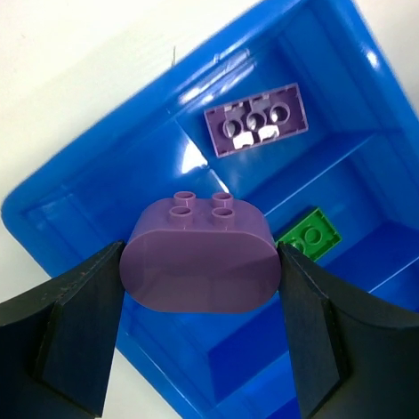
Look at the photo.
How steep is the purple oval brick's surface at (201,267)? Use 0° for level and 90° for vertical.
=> 11 degrees
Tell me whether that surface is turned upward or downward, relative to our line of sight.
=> down
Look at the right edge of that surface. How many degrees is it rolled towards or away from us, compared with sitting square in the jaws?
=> 1 degree towards
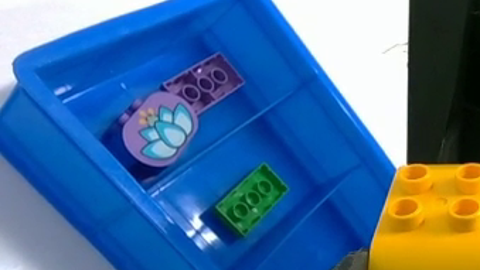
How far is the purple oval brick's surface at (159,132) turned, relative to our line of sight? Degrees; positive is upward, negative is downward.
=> 27
